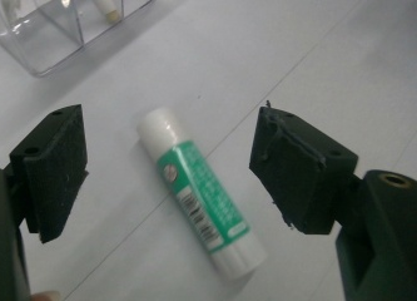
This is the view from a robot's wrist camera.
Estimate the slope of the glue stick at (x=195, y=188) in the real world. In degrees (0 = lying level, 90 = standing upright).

0°

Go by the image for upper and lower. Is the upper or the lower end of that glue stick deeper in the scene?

The upper end

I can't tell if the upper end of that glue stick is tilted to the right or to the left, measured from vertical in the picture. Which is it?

To the left

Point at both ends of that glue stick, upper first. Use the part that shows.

(x=148, y=113) and (x=247, y=273)

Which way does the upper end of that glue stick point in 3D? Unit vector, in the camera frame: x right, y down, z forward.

(-0.54, -0.81, 0.23)

